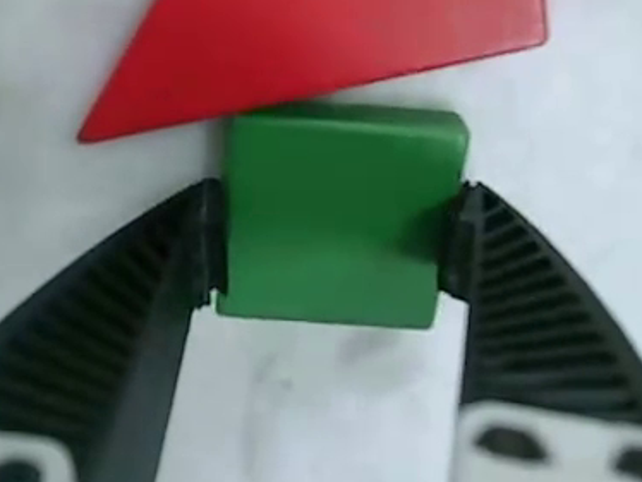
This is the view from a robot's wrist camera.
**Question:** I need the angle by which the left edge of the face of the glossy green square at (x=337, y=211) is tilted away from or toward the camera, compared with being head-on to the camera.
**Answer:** 2 degrees toward

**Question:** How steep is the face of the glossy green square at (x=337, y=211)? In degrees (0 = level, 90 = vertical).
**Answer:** 2 degrees

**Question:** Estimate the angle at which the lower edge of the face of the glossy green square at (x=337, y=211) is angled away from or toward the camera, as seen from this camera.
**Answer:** 30 degrees away

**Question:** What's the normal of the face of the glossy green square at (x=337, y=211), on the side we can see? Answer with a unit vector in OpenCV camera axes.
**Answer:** x=0.02, y=0.53, z=-0.85

